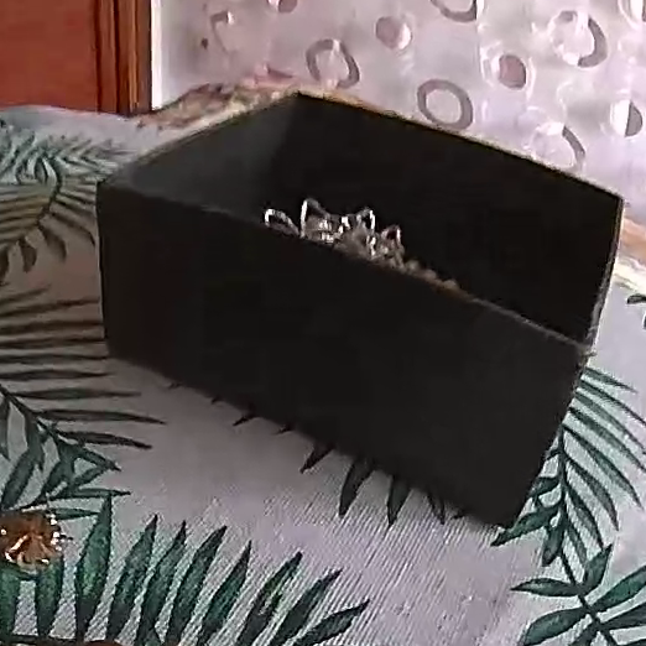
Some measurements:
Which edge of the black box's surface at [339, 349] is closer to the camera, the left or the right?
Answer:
right
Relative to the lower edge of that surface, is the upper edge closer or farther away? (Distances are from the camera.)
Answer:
closer
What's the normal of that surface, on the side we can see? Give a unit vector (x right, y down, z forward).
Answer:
(-0.42, 0.43, -0.80)
